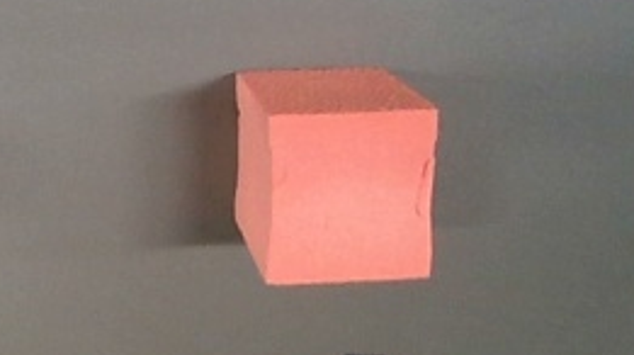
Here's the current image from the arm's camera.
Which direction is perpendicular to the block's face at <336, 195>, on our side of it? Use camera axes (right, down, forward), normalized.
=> x=0.25, y=0.36, z=-0.90
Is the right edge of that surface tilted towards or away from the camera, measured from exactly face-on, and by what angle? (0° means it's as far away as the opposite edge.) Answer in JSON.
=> {"direction": "away", "degrees": 17}
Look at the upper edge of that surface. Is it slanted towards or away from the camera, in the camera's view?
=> Towards.
